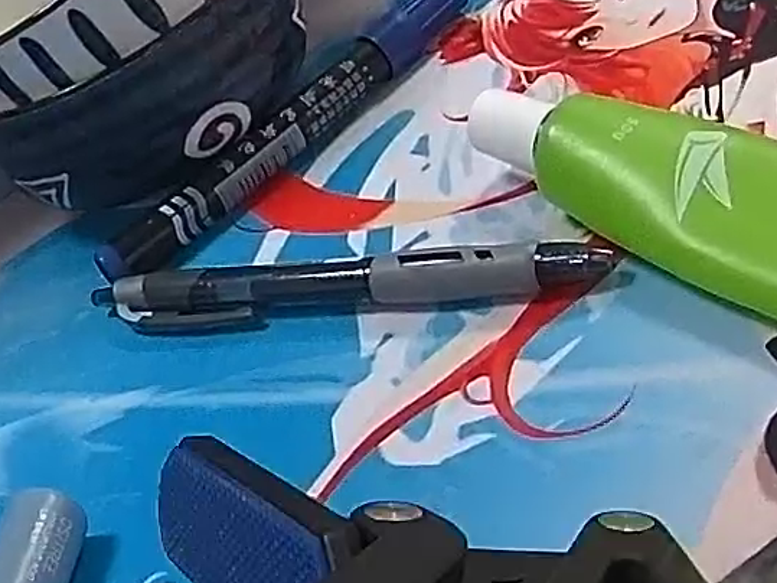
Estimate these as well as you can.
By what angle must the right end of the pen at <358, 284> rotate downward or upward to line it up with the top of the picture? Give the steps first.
Ends: right <619, 257>; left <93, 306>
Result: turn it downward by 5°
